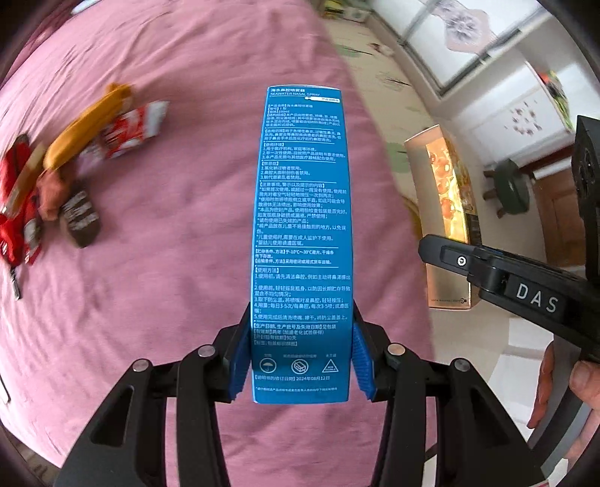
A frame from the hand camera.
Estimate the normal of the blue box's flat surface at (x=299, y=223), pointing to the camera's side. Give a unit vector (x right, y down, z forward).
(0.07, -0.16, -0.98)
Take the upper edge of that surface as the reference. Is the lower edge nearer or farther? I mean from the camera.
Nearer
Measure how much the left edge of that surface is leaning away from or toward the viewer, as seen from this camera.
Toward by 4 degrees
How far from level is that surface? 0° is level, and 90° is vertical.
9 degrees
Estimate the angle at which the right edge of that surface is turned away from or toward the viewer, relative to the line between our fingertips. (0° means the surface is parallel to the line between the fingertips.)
Away by 3 degrees
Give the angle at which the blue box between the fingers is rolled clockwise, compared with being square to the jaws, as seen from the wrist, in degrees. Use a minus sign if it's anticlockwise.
1
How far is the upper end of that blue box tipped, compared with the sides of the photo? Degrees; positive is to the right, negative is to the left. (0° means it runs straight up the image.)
1
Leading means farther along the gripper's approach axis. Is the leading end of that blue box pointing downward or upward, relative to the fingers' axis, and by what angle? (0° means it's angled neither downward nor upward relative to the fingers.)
Up by 66 degrees
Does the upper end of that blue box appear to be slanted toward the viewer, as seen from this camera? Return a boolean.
False
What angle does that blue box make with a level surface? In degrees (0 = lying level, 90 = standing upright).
1 degree
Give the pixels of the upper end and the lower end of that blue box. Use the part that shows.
(x=306, y=84) and (x=299, y=405)
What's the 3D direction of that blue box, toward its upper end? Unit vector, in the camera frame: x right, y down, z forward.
(0.02, -0.98, 0.17)
